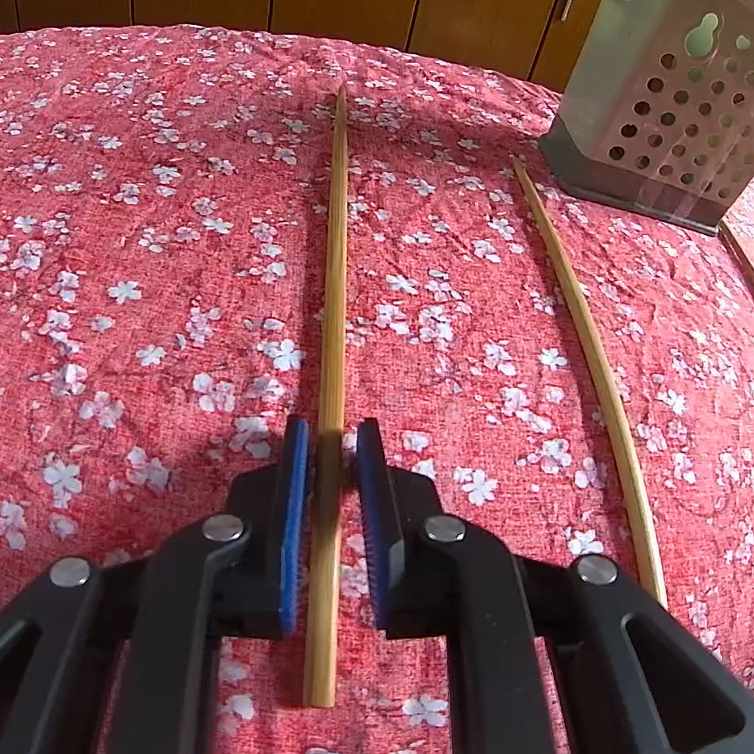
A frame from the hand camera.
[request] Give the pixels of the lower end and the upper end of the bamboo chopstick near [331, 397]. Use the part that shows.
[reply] [320, 706] and [342, 84]
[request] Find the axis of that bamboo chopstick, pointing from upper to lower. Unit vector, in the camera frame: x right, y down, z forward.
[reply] [0.02, 0.85, -0.52]
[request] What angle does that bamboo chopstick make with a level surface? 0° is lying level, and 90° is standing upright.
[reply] 0 degrees
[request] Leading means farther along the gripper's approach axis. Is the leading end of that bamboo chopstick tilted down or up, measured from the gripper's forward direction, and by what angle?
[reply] 36 degrees up
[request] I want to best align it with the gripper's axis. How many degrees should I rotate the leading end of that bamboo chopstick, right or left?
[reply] turn it 2 degrees left
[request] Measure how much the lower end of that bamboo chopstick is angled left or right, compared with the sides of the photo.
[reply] 2 degrees left
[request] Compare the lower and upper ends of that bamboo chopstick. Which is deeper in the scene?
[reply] upper
